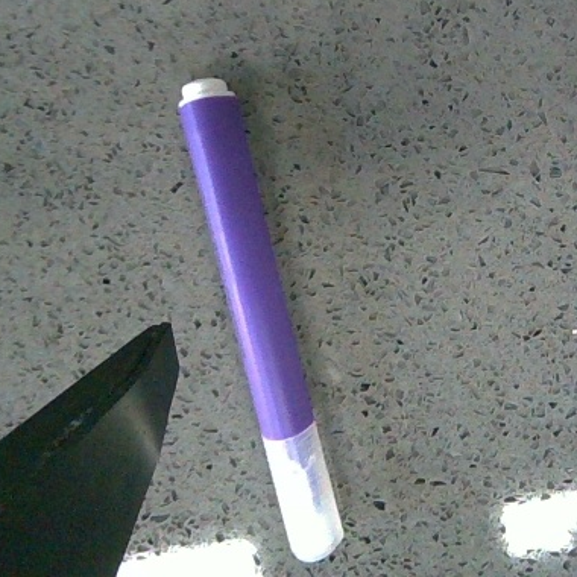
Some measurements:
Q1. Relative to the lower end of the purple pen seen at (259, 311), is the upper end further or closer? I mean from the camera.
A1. closer

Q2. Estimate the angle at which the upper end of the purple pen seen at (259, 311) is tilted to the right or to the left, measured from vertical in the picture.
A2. left by 14°

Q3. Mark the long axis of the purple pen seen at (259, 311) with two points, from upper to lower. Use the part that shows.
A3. (203, 79) and (320, 559)

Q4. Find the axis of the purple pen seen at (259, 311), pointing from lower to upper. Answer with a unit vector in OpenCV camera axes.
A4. [-0.24, -0.96, -0.14]

